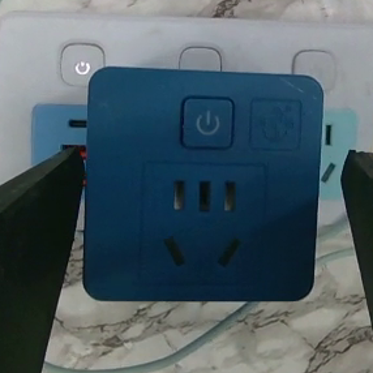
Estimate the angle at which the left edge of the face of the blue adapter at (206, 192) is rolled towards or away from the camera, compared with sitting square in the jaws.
Towards the camera by 7 degrees.
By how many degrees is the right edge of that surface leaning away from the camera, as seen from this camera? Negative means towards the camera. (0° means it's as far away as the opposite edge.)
3
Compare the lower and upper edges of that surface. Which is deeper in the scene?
The lower edge.
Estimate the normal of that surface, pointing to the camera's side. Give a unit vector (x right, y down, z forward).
(0.02, 0.22, -0.97)
